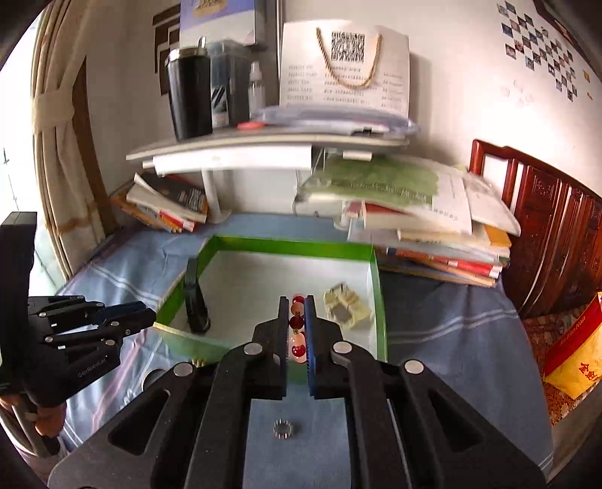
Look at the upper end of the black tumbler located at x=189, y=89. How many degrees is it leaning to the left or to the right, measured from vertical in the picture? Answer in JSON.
{"direction": "left", "degrees": 4}
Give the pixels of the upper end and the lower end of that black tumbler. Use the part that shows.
x=188, y=42 and x=195, y=138
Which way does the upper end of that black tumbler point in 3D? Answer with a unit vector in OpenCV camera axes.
[0.01, -0.79, -0.61]
